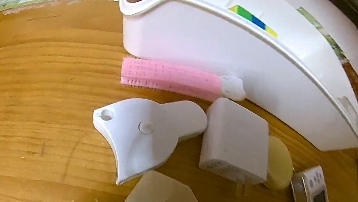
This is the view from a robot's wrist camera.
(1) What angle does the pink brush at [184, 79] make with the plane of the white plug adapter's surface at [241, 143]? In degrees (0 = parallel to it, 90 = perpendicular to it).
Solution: 5°
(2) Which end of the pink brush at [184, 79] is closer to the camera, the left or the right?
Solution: left
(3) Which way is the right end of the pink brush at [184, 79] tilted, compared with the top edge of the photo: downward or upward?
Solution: down
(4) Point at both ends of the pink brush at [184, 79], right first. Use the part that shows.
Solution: [245, 96] and [120, 72]
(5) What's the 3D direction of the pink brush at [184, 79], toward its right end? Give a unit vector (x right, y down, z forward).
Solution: (0.97, 0.15, 0.20)
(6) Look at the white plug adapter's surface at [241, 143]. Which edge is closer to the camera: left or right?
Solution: left
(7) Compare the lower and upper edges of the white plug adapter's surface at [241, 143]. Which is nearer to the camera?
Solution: lower
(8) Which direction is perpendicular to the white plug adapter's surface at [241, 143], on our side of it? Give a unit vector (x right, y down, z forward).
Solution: (0.34, -0.50, -0.79)
